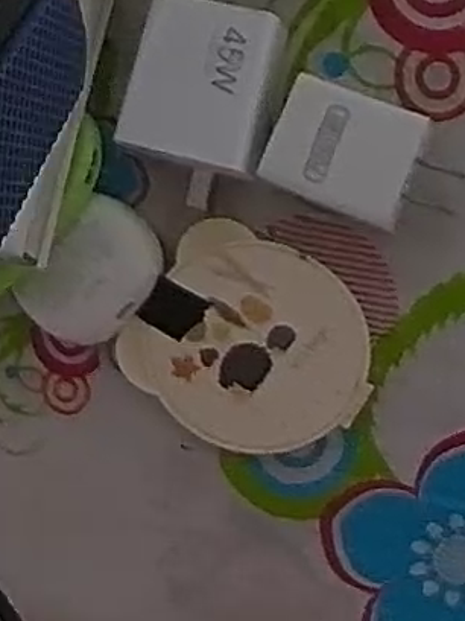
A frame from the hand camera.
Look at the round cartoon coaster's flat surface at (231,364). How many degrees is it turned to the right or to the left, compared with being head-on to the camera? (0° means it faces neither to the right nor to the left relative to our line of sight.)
12° left.
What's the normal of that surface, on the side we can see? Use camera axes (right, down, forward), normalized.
x=-0.20, y=-0.03, z=-0.98
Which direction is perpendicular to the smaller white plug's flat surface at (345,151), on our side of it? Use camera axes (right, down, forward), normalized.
x=-0.23, y=-0.03, z=-0.97
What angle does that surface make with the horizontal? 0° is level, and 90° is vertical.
1°.
